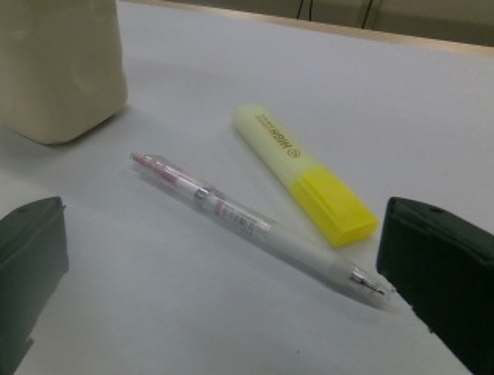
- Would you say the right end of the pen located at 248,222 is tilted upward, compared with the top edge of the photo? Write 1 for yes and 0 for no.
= 0
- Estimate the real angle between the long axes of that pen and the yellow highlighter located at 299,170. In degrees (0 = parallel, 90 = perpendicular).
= 30°
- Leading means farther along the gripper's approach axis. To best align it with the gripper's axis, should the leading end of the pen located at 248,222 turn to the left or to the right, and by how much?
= Turn it to the right by 53°
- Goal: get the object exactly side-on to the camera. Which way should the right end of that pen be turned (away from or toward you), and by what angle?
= Turn it away from me by 19°
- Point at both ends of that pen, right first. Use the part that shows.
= 385,302 and 131,154
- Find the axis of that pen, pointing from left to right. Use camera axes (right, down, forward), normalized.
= (0.83, 0.44, -0.33)
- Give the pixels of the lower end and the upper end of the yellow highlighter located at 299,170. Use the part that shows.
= 364,238 and 238,108
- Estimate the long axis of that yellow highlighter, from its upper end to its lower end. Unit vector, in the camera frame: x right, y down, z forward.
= (0.46, 0.62, -0.63)
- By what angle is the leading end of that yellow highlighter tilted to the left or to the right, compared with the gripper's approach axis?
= To the left by 22°
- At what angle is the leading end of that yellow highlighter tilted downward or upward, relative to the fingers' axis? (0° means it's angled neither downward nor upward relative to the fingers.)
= Upward by 23°
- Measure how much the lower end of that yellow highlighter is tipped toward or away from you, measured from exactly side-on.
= Toward me by 39°
